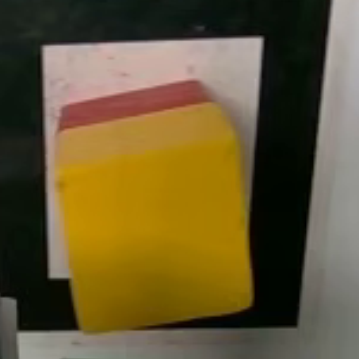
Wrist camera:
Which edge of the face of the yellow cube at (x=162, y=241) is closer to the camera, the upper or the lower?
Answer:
the upper edge
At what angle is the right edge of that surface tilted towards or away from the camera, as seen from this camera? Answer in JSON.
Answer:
{"direction": "away", "degrees": 3}
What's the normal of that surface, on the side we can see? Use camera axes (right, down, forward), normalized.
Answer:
[0.07, 0.29, -0.96]
